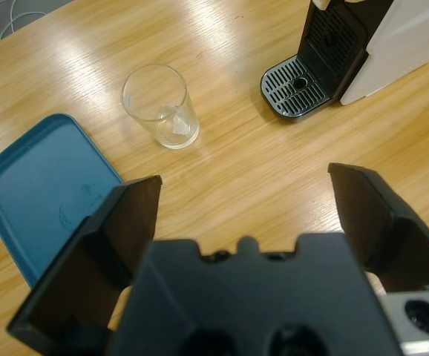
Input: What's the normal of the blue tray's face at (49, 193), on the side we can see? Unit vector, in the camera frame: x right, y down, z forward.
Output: x=-0.14, y=-0.25, z=-0.96
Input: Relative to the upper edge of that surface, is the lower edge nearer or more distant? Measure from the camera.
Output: Nearer.
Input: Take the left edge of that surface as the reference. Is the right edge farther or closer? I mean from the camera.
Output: Closer.
